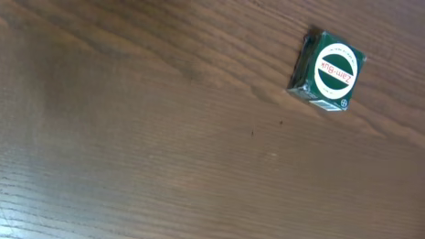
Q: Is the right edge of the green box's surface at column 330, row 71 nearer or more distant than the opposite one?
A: more distant
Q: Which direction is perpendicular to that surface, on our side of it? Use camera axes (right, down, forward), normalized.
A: (0.46, 0.00, -0.89)
